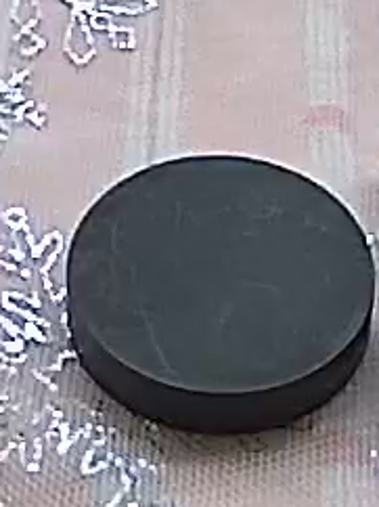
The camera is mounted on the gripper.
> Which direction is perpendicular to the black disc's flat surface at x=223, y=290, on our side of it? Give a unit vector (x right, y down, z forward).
[0.00, -0.62, -0.78]
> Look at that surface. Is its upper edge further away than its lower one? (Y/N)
Y
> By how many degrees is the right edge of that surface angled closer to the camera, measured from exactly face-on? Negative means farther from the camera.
-1
